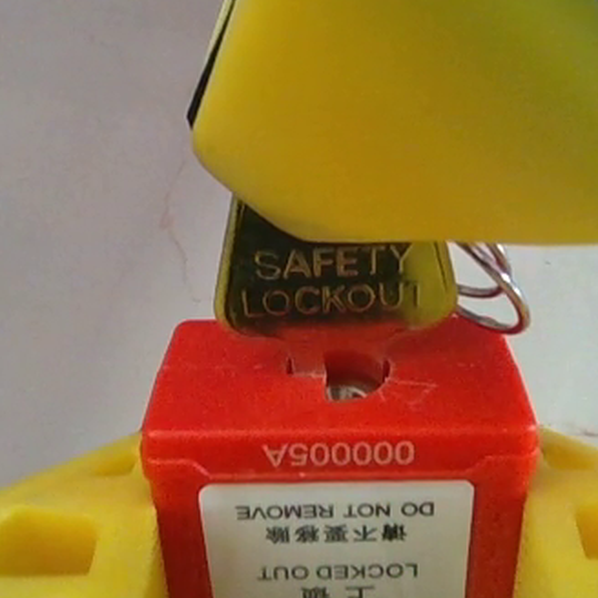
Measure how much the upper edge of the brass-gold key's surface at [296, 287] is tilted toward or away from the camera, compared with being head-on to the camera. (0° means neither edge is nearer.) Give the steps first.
Normal (right, down, forward): [-0.09, 0.29, -0.95]
Result: toward the camera by 16°
